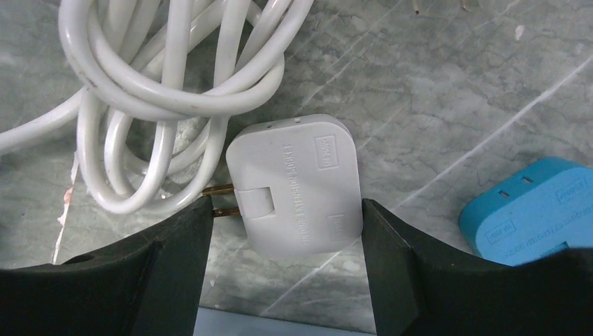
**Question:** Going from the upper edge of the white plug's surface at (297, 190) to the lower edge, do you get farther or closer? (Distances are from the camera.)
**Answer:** Farther.

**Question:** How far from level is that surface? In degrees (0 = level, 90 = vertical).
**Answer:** 4°.

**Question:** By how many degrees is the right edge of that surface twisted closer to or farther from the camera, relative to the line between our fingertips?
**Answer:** 1° closer.

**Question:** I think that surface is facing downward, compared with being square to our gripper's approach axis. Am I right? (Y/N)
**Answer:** N

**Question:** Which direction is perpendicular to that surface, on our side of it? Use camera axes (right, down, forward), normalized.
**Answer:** x=-0.03, y=0.38, z=-0.92

